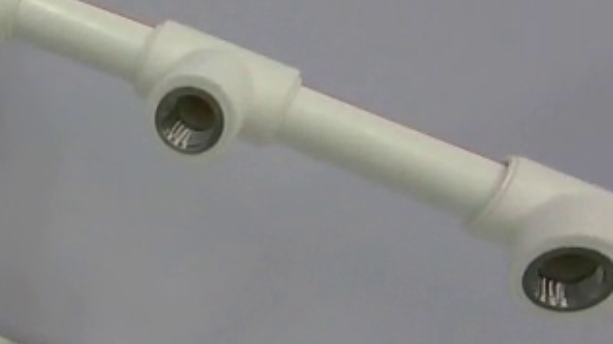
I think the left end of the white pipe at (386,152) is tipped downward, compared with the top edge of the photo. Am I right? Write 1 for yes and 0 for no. 0
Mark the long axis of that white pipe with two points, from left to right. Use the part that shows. (285,115) and (496,193)
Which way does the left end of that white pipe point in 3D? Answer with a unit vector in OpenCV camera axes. x=-0.92, y=-0.39, z=-0.03
